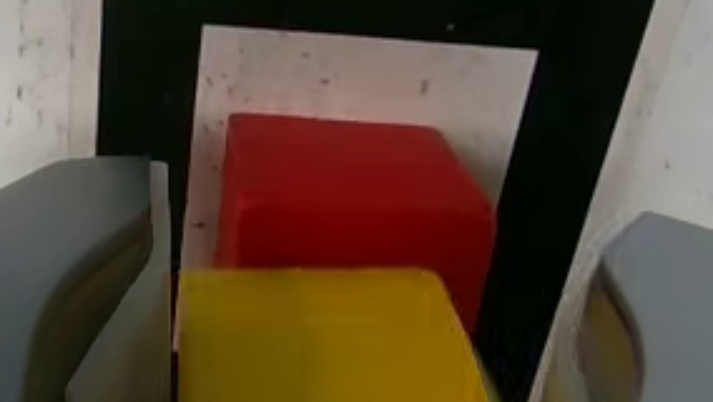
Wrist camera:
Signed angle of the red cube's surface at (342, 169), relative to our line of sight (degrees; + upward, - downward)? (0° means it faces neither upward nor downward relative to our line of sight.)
68
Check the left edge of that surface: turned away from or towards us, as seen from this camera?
Towards
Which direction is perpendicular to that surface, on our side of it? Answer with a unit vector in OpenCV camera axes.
x=0.13, y=-0.91, z=-0.39
